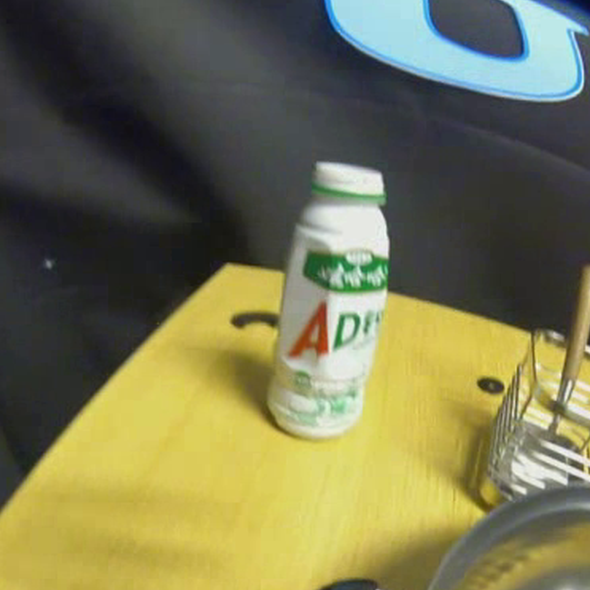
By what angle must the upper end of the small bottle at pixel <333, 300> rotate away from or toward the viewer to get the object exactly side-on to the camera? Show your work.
Ends: upper <349, 164>; lower <309, 438>
Axis, lower to upper (right, down, forward): x=0.11, y=-0.97, z=-0.20
Result: turn it away from the viewer by 13°
